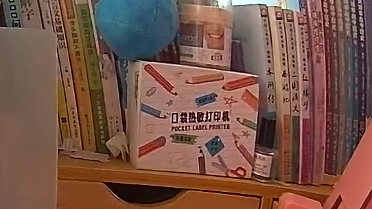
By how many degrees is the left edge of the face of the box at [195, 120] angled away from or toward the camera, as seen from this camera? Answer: 19 degrees toward
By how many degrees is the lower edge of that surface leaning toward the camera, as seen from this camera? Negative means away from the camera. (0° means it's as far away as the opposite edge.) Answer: -7
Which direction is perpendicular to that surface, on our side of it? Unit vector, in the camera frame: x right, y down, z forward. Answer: [0.31, 0.08, -0.95]
